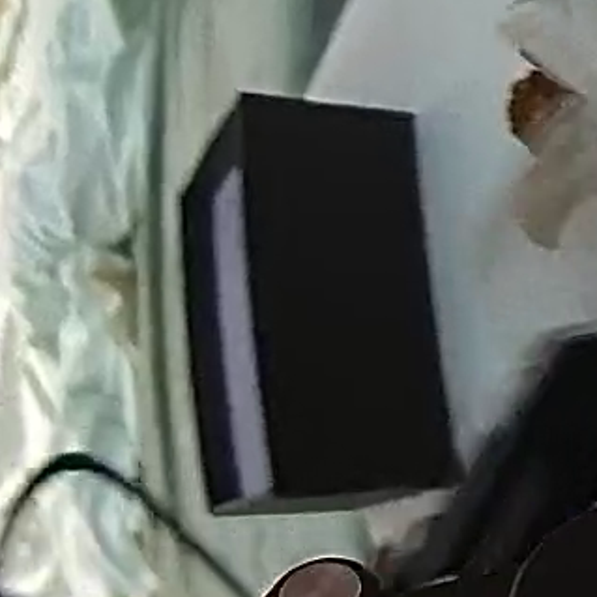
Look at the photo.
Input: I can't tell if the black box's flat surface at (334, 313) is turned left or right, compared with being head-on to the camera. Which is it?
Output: Right.
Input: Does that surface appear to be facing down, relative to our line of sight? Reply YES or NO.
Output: NO
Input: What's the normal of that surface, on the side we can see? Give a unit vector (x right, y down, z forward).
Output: x=0.27, y=-0.23, z=-0.93
